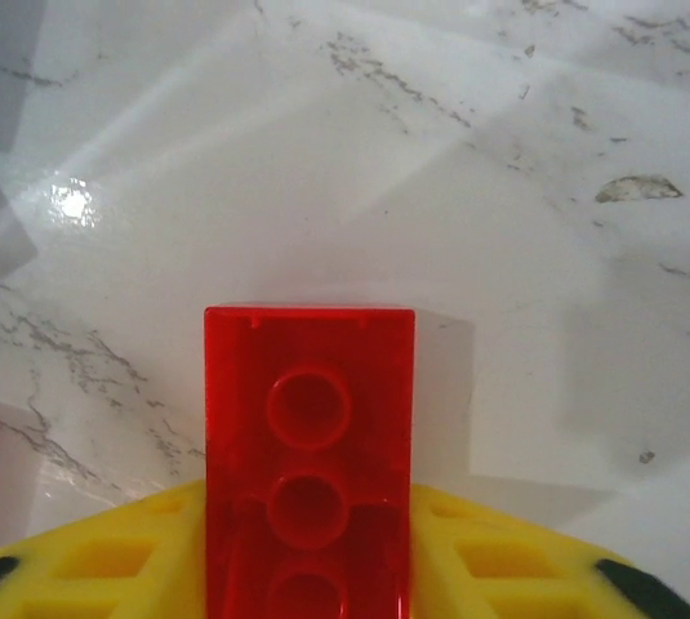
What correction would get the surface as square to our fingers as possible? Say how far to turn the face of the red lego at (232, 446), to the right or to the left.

0 degrees

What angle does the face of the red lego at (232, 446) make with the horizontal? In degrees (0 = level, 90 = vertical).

4 degrees

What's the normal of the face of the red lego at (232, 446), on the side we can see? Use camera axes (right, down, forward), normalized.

[0.07, 0.05, -1.00]

